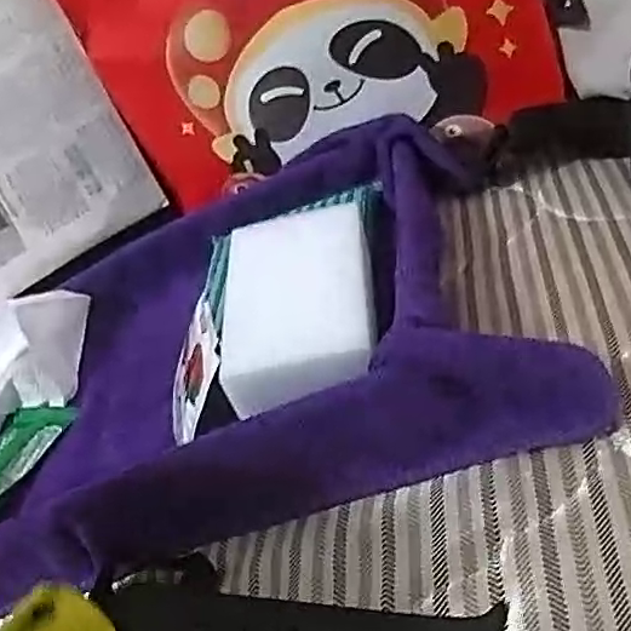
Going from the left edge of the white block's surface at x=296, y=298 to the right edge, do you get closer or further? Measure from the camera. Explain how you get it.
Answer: Normal (right, down, forward): (-0.30, -0.66, -0.69)
Result: closer
